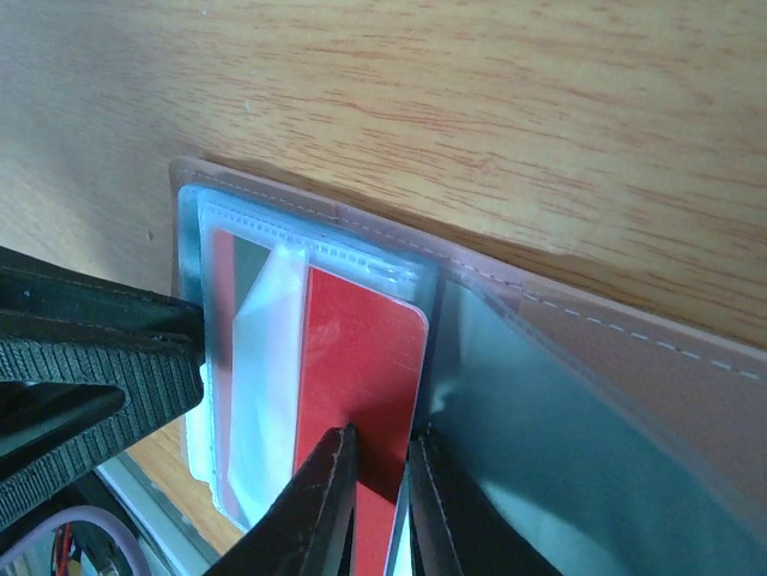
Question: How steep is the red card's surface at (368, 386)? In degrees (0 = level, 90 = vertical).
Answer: 7°

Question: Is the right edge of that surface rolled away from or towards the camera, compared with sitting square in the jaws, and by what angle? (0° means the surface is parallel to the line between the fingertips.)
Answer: towards by 32°

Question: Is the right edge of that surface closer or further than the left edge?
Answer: closer

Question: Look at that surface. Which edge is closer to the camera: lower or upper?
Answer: upper

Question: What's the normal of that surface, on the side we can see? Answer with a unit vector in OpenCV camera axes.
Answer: [-0.53, 0.26, -0.81]

